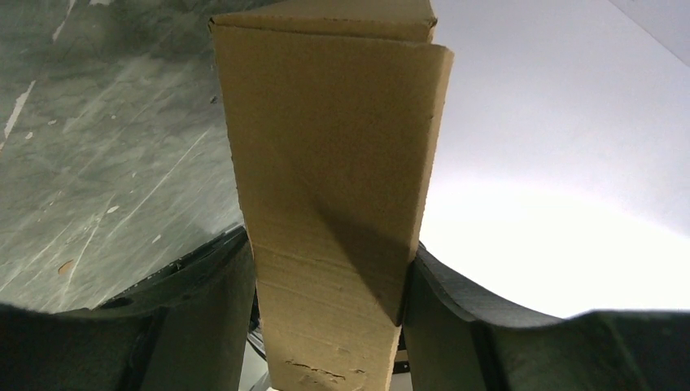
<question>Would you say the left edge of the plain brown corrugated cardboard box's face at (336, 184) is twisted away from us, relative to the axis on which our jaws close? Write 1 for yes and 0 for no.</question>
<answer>1</answer>
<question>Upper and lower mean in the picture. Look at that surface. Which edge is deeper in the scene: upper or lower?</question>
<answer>Lower</answer>
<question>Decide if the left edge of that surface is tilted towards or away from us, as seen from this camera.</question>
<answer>Away</answer>
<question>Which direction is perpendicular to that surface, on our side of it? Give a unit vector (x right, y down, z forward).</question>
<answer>(-0.27, 0.54, -0.80)</answer>
